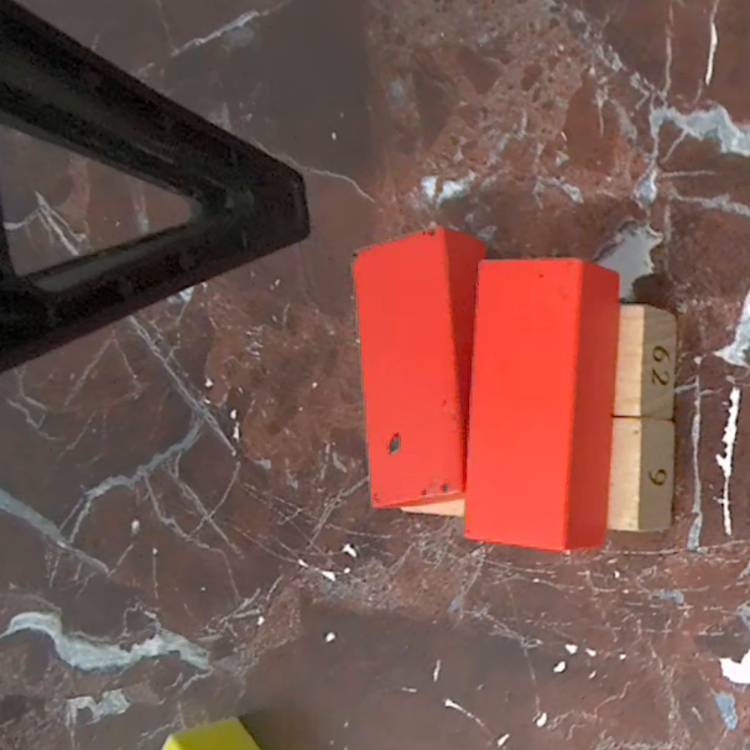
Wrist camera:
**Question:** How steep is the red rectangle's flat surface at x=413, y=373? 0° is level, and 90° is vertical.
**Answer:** 1 deg

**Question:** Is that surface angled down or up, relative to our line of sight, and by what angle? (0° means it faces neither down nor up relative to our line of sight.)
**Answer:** 8 deg up

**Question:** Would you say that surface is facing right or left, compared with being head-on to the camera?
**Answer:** left

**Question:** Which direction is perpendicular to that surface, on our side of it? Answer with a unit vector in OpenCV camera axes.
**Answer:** x=-0.76, y=-0.09, z=-0.64

